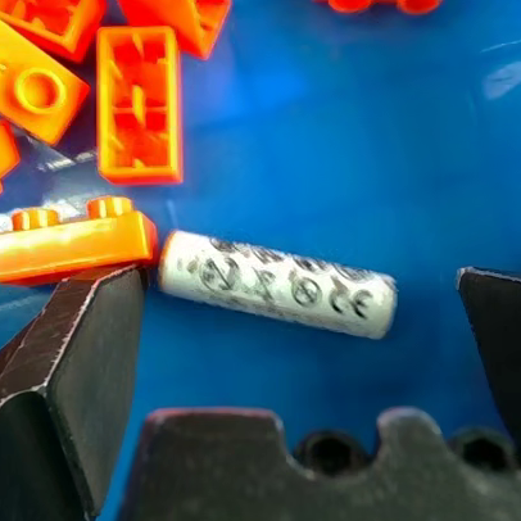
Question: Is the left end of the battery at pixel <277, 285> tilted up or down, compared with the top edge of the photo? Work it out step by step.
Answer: Ends: left <160, 260>; right <394, 310>
Result: Up

